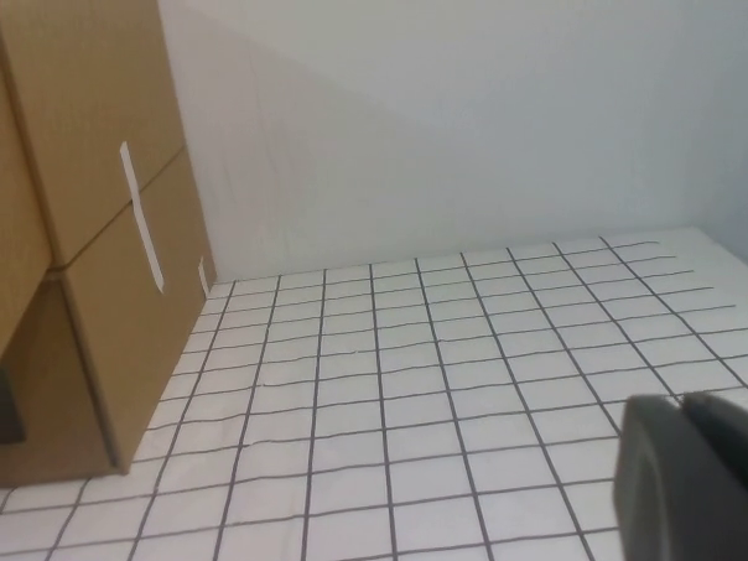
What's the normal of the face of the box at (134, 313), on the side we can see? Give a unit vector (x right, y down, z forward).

x=0.99, y=-0.11, z=-0.04

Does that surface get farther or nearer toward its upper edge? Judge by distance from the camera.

farther

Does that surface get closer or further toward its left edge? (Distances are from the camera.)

closer

